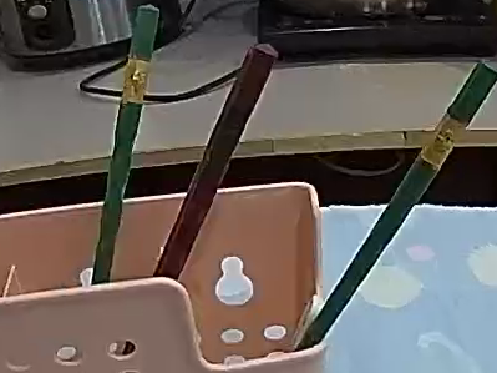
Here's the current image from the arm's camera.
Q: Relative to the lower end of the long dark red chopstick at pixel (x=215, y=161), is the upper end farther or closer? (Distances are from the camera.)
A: closer
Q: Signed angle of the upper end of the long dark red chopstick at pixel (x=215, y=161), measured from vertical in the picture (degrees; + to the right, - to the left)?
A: 23
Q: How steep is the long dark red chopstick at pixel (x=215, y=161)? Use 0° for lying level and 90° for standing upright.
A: 62°
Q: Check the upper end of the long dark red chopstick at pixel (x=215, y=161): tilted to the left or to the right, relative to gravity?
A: right
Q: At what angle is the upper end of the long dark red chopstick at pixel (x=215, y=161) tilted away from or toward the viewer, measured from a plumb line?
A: 0°
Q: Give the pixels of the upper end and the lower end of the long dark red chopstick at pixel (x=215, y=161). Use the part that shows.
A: (x=266, y=44) and (x=164, y=279)
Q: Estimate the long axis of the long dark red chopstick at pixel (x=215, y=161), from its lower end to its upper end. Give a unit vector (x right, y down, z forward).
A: [0.39, -0.84, -0.37]
